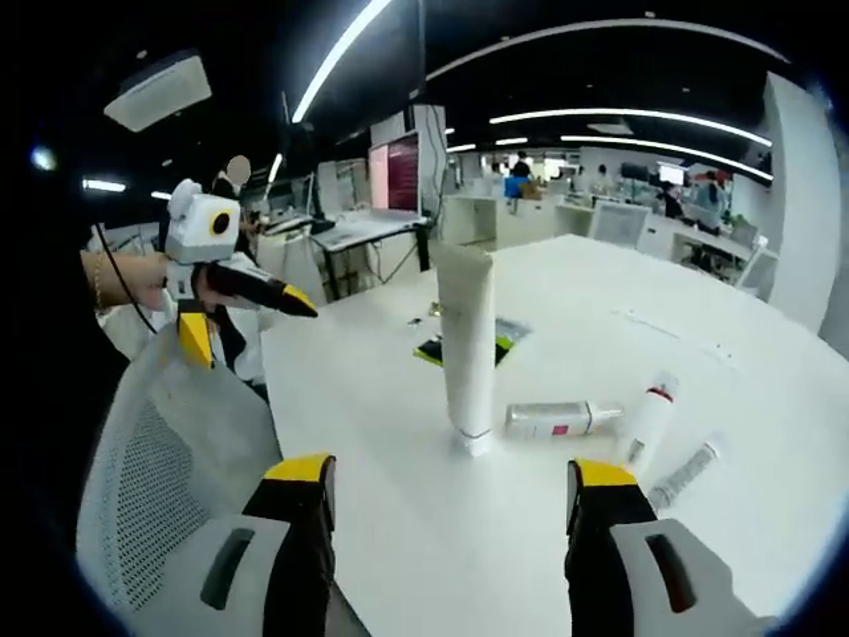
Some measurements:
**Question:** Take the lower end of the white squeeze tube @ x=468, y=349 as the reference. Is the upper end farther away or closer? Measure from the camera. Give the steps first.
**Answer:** Ends: upper x=461, y=243; lower x=472, y=455
Axis, lower to upper (right, down, forward): x=-0.12, y=-0.90, z=-0.42
Result: Closer.

